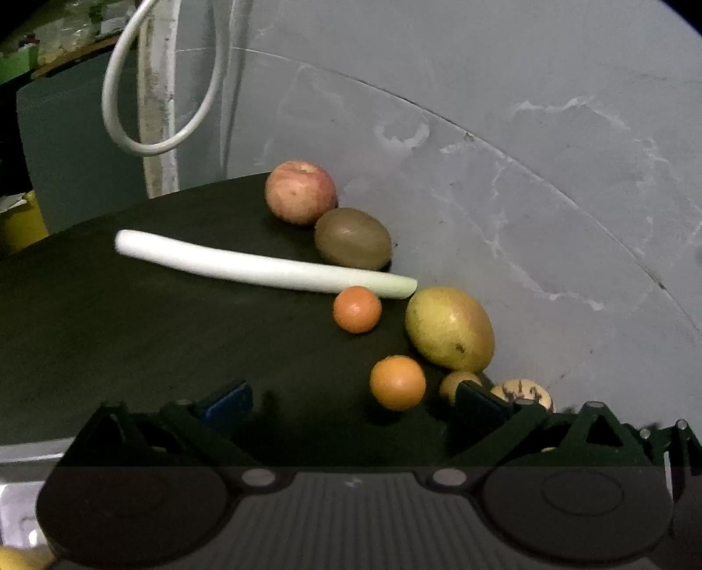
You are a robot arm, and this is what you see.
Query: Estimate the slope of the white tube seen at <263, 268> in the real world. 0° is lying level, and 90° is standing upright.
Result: 0 degrees
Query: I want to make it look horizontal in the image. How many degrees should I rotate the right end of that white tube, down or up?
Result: turn it up by 9 degrees
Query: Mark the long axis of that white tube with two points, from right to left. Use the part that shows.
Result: <415, 292> and <113, 247>
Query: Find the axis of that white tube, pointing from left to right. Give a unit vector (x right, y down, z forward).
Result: [0.98, 0.16, 0.14]
